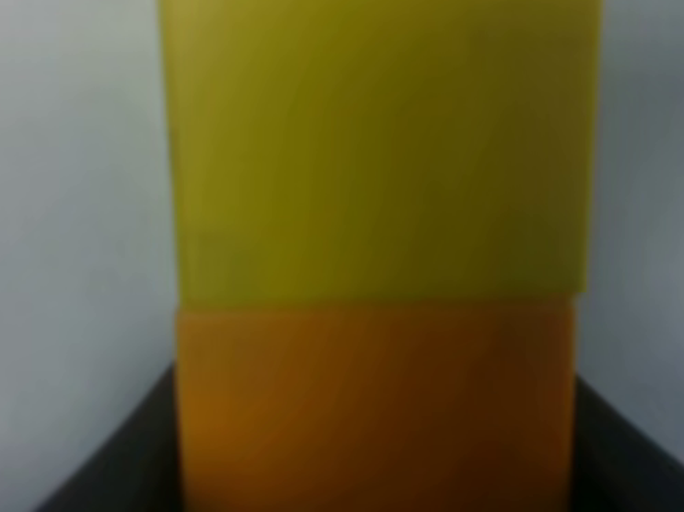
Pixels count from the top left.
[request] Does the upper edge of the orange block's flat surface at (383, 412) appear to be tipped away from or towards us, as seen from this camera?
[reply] Towards us
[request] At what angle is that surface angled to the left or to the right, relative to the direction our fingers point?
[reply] To the left by 1°
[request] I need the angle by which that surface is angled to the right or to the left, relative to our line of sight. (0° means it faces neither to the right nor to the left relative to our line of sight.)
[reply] To the right by 5°
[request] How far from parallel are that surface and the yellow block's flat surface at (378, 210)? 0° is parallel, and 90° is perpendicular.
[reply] 2°
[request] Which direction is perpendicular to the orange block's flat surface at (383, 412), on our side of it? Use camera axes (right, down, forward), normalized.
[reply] x=0.03, y=0.32, z=-0.95
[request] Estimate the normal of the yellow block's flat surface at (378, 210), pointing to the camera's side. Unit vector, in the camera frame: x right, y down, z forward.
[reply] x=0.04, y=0.35, z=-0.94
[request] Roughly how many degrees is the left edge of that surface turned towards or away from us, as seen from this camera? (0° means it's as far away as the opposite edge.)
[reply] Towards us by 5°
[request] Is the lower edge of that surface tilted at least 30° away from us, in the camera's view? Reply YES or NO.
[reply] NO
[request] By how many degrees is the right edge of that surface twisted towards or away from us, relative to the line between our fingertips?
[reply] 0°
